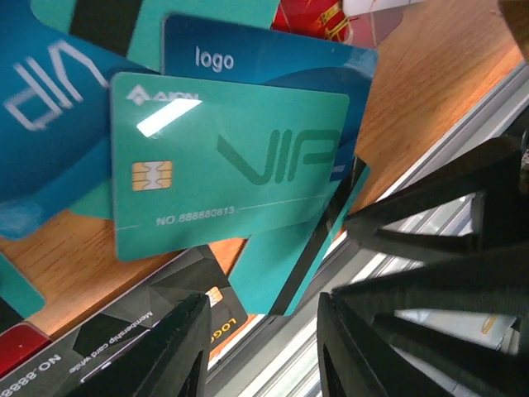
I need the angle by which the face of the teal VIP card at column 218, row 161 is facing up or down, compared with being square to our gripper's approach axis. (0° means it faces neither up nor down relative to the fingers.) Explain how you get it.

Normal (right, down, forward): (0.57, 0.42, -0.70)
Fingers: (0.01, -0.44, 0.90)
Result: 5° down

